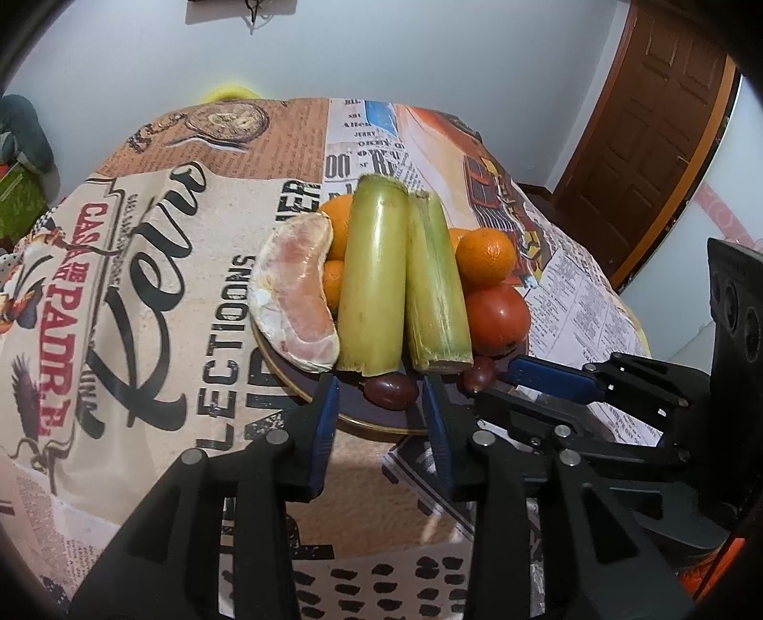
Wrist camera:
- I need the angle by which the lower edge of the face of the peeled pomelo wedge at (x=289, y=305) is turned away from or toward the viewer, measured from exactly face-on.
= 34° toward
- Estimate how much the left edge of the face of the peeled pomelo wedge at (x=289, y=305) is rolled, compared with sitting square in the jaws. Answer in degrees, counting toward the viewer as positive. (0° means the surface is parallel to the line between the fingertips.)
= 8
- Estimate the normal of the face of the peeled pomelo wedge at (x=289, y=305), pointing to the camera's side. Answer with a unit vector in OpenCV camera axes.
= [0.15, -0.54, -0.83]
